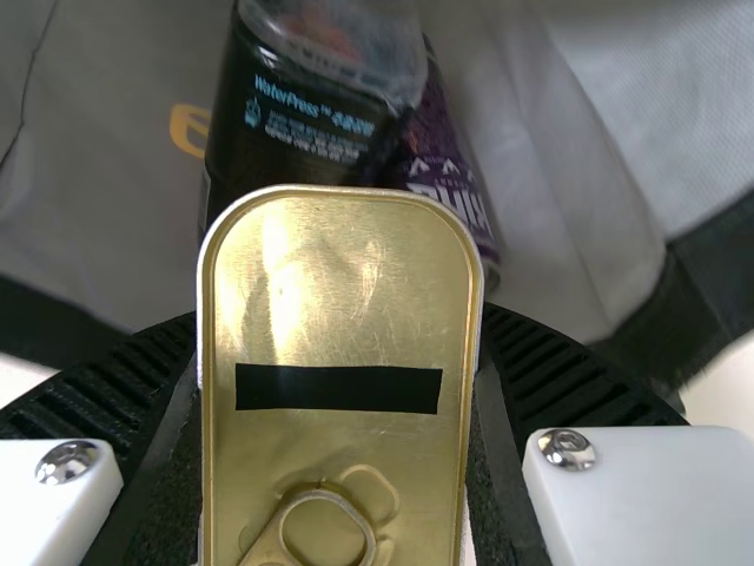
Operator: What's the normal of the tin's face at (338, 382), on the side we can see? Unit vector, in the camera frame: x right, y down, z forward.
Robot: x=0.04, y=0.06, z=-1.00
